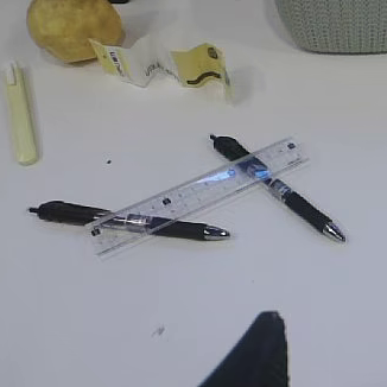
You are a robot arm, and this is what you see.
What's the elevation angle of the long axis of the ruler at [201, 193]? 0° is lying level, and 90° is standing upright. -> 0 deg.
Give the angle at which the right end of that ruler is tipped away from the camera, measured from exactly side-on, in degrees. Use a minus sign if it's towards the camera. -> 6
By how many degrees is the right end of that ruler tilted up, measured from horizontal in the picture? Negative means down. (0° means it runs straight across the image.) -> 25
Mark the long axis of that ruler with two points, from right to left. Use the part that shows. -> [301, 146] and [91, 244]
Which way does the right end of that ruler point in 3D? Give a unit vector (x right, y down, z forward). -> [0.90, -0.44, 0.09]
